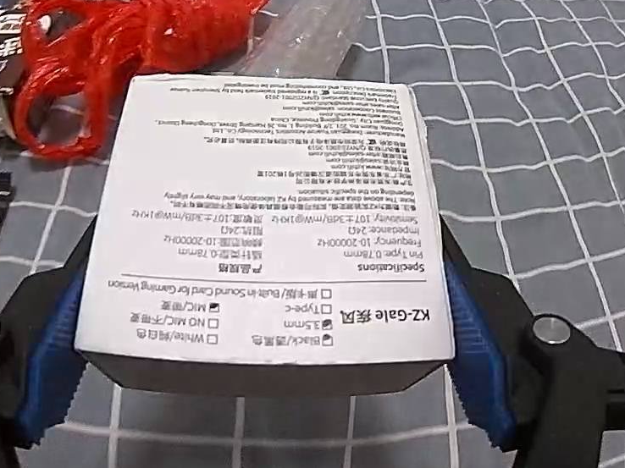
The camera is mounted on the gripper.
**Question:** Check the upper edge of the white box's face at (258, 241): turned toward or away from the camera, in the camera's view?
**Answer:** Away from the camera.

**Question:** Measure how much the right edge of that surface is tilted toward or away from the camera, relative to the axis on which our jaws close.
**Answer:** 4° away from the camera.

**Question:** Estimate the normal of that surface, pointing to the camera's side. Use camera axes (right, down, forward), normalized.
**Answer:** x=0.14, y=-0.45, z=-0.88

